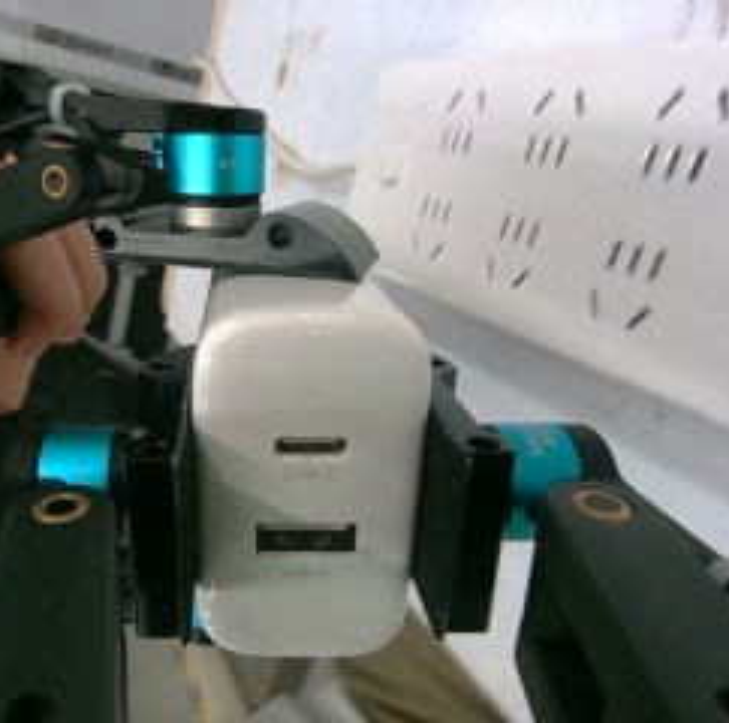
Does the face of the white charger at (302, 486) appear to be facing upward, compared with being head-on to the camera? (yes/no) no
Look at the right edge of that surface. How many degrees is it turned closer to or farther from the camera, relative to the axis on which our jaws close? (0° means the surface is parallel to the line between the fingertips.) 0°
